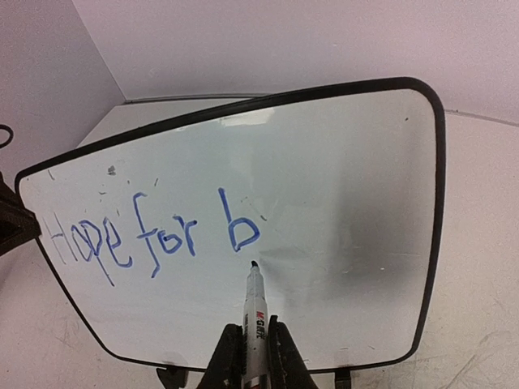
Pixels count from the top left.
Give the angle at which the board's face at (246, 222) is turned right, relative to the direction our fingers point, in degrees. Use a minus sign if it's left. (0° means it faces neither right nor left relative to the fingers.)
-9

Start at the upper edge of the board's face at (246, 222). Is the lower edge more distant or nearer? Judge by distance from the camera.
More distant.

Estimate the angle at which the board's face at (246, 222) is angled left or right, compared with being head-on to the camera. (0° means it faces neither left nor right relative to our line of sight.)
Left by 11 degrees.

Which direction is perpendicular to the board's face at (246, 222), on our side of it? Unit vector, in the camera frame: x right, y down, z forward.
(-0.13, 0.38, -0.92)

